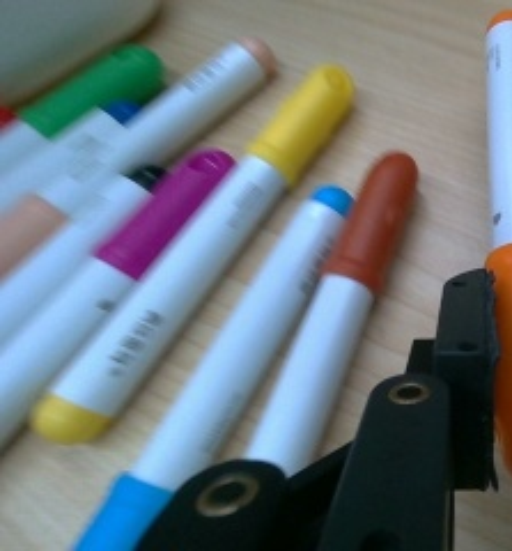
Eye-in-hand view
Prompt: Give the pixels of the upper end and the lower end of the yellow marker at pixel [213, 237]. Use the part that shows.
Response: [345, 71] and [52, 439]

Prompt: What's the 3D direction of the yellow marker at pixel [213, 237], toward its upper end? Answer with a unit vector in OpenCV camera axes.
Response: [0.54, -0.82, 0.20]

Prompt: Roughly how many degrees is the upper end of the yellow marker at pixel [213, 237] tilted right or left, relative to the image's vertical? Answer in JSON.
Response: {"direction": "right", "degrees": 39}

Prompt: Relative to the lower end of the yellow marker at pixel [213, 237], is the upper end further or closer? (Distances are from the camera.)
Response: Further

